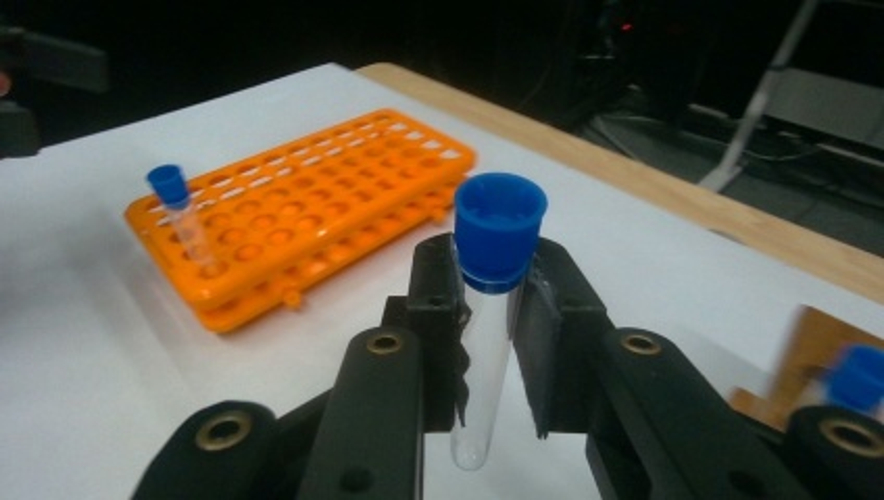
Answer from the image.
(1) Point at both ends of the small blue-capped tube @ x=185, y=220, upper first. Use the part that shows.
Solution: x=162, y=165 and x=207, y=272
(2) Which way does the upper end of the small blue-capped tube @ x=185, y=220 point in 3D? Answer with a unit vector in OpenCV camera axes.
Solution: x=0.09, y=-0.69, z=-0.72
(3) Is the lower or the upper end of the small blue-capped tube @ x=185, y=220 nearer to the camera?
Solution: the upper end
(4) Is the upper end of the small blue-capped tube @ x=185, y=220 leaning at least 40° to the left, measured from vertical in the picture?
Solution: no
